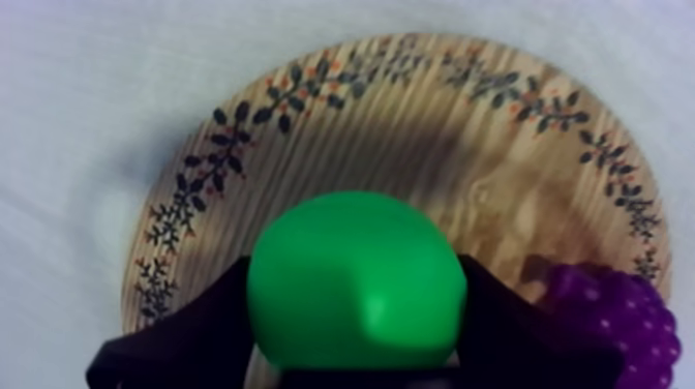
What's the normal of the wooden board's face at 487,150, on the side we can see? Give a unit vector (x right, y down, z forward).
x=-0.04, y=0.20, z=-0.98

